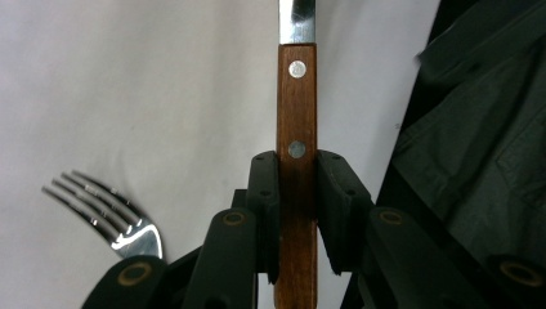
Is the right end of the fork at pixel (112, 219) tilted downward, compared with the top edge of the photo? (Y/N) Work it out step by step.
Ends: right (162, 258); left (57, 175)
Result: Y

